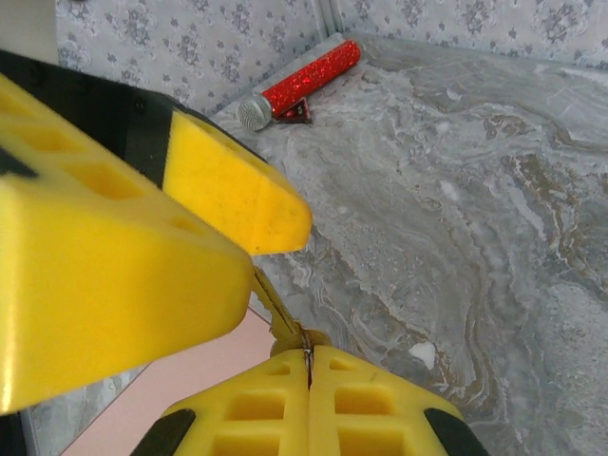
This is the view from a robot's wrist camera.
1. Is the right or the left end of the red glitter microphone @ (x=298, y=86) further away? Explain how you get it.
Ends: left (x=241, y=123); right (x=359, y=48)
Axis, right to left (right, down, forward): x=-0.76, y=0.59, z=-0.27
Result: The right end.
